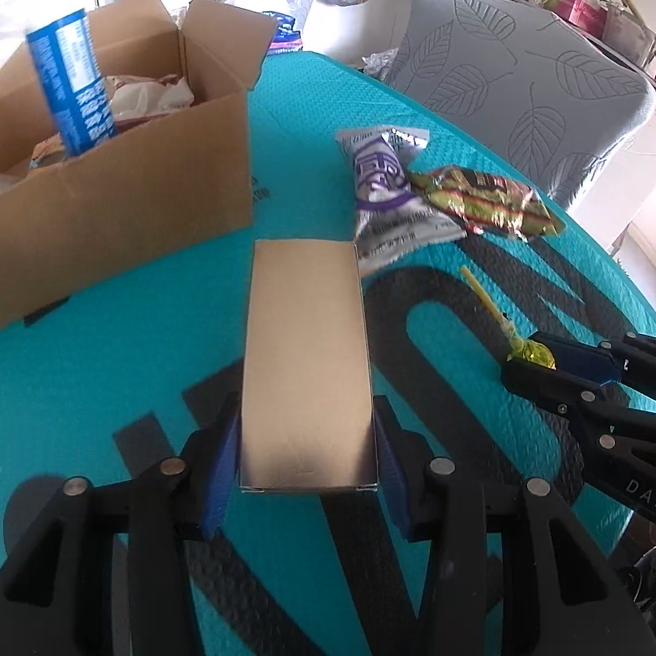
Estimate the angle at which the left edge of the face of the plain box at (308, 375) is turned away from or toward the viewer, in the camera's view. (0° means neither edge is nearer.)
Toward by 4°

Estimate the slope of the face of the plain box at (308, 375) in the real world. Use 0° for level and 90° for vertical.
0°

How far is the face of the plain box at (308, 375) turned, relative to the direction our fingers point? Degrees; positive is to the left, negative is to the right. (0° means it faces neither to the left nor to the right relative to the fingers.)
-3

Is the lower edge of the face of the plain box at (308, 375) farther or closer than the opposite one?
Closer

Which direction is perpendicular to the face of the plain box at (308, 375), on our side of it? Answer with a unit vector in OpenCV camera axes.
[0.11, -0.47, -0.88]

